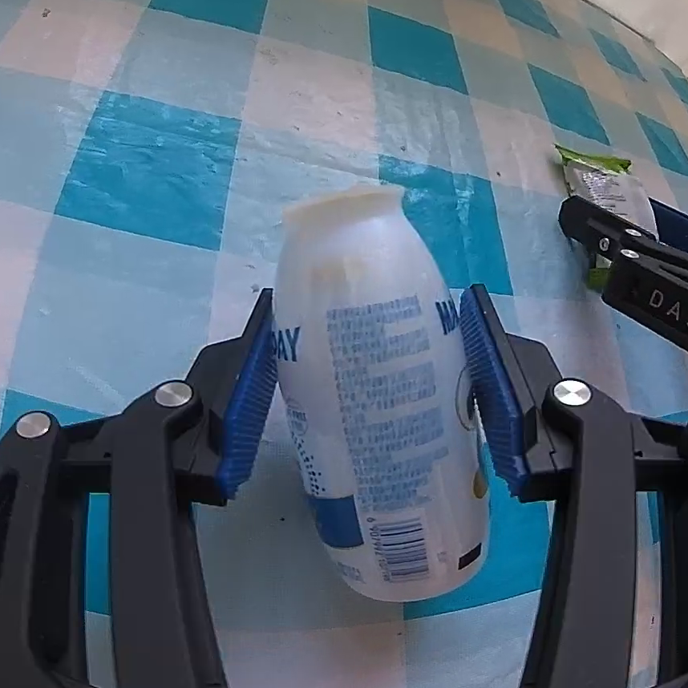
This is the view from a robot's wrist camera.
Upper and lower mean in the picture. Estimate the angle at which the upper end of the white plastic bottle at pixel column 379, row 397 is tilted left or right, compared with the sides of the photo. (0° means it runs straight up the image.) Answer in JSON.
{"direction": "left", "degrees": 12}
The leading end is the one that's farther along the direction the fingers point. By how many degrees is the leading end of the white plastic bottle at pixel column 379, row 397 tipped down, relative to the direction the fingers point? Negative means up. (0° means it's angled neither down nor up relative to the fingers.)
-51
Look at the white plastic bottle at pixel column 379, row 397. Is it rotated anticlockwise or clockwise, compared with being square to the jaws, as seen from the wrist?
Anticlockwise
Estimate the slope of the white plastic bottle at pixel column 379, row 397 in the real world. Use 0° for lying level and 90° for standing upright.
10 deg
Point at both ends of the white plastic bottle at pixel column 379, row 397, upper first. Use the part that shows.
column 339, row 190 and column 422, row 598
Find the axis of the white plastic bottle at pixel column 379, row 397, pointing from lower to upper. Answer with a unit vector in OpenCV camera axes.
x=-0.18, y=-0.98, z=0.07
